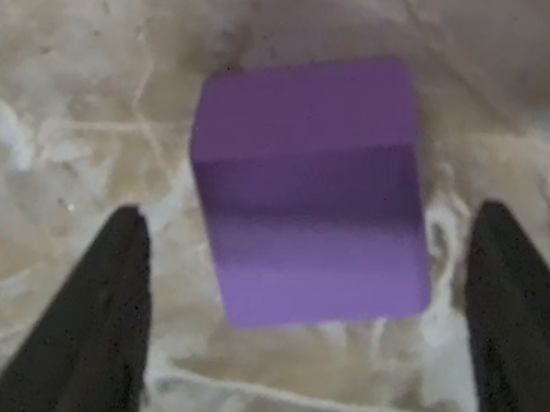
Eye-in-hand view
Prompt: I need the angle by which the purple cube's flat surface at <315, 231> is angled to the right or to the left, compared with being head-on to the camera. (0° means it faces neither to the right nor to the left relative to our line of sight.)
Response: 0 degrees

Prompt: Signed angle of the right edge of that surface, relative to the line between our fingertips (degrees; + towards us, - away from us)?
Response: 1

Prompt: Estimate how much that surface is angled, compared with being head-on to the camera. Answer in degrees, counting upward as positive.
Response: -50

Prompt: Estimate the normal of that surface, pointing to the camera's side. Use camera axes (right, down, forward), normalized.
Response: [-0.04, 0.75, -0.66]

